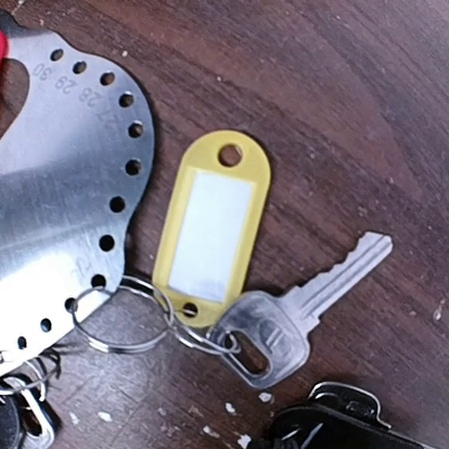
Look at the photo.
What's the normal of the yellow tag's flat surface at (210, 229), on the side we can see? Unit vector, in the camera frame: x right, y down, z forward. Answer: (-0.02, -0.03, -1.00)
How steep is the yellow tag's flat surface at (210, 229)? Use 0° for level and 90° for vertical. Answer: 1 degree.
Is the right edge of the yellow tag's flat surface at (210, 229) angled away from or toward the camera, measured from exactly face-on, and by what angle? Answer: Toward by 3 degrees.
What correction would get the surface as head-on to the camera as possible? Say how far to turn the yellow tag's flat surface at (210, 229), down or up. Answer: Turn it down by 1 degree.
